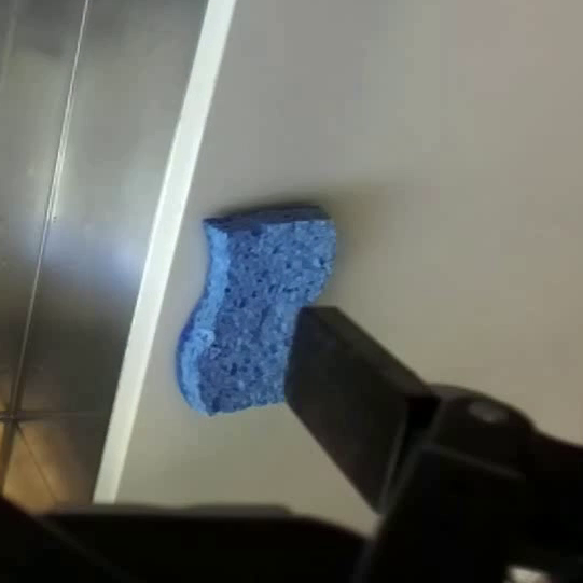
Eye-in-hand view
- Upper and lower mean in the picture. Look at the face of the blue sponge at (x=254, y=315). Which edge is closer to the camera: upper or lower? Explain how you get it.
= Normal (right, down, forward): (0.56, 0.38, -0.74)
Result: The upper edge.
